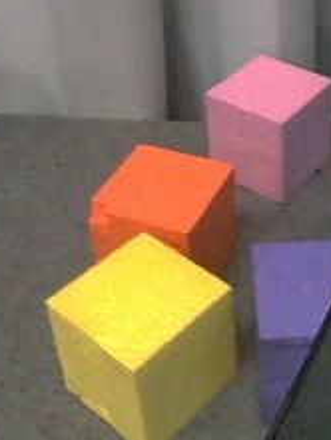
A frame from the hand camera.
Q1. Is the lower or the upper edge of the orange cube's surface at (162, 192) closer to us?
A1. the lower edge

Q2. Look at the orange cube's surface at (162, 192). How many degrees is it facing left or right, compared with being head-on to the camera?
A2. 7 deg left

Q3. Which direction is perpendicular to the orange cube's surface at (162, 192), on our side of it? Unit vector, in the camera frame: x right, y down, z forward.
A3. [-0.07, -0.77, -0.63]

